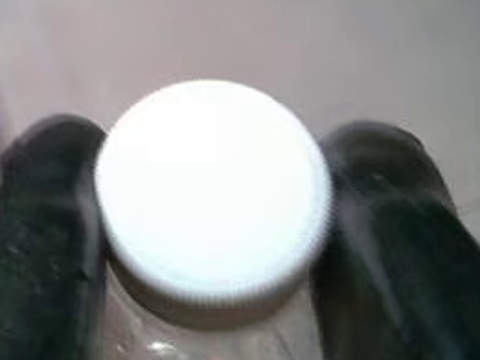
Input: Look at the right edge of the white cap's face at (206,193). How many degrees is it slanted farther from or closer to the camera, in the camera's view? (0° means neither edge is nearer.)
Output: 2° farther from the camera.
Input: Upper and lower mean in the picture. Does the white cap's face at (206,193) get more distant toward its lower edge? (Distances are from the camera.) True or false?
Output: False.
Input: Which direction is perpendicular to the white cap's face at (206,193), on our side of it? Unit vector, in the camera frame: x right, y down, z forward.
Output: [0.07, -0.50, -0.86]
